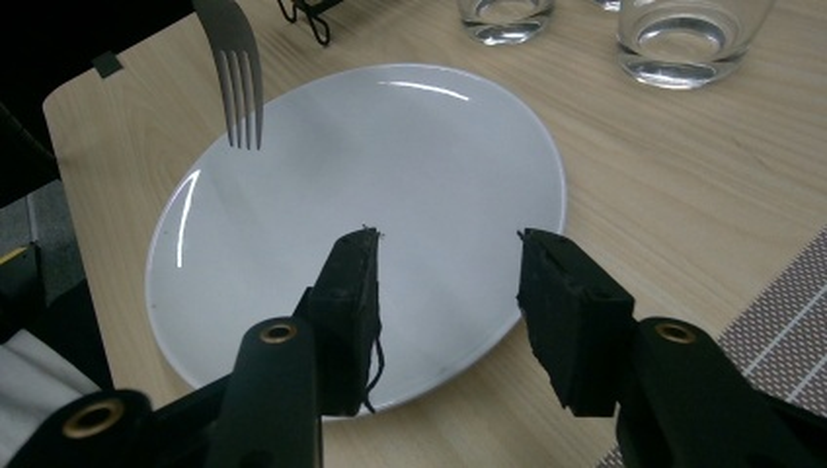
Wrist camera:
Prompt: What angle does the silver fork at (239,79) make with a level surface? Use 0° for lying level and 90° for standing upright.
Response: 64°

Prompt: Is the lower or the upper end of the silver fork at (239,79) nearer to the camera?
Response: upper

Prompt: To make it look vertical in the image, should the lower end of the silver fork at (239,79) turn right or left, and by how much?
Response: turn it left by 10°

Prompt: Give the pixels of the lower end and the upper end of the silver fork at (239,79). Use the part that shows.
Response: (252,148) and (224,0)

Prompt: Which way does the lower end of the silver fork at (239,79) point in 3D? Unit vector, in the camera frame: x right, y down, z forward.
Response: x=-0.03, y=0.84, z=0.54

